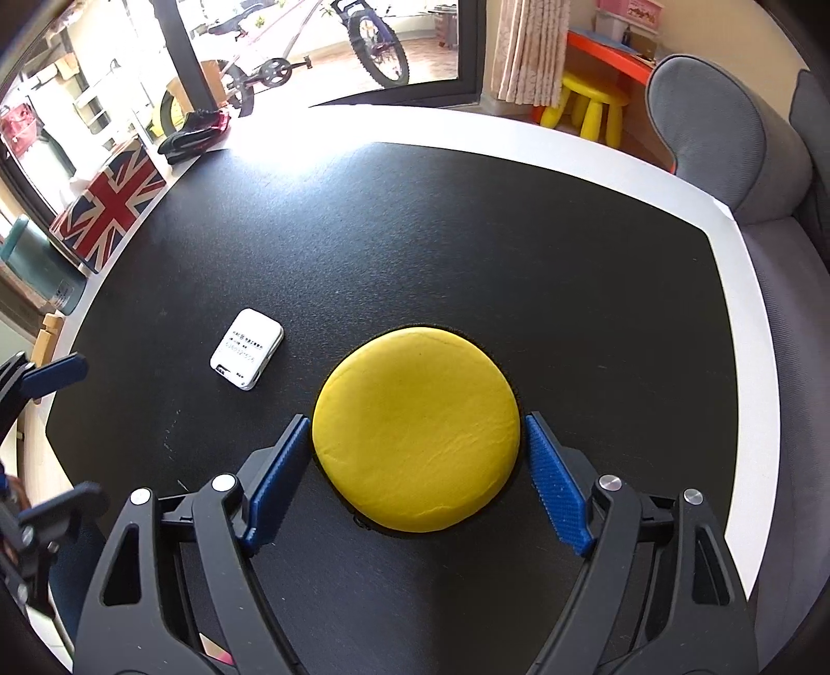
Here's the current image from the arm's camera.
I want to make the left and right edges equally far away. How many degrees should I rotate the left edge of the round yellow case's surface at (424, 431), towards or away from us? Turn it 1° towards us.
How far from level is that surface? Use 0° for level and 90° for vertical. 4°.
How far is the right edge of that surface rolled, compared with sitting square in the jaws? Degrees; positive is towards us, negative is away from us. 3
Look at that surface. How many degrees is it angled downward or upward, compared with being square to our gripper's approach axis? 36° up.
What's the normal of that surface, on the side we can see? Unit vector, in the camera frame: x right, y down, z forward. [-0.05, -0.36, -0.93]
